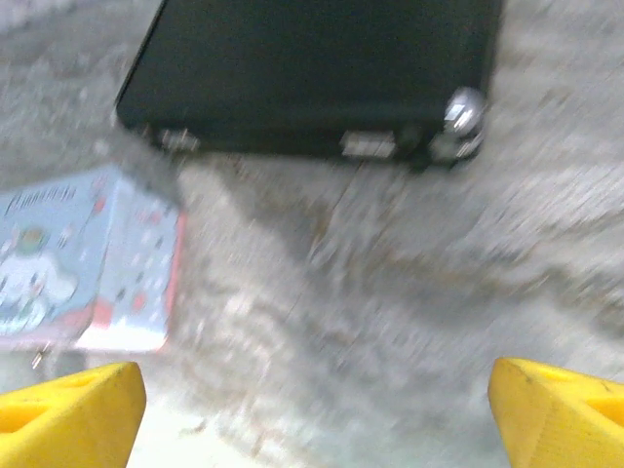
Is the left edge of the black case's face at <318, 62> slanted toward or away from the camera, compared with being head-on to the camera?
Away
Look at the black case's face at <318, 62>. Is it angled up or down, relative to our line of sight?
Up
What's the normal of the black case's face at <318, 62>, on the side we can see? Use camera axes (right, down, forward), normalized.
[-0.38, -0.33, -0.86]
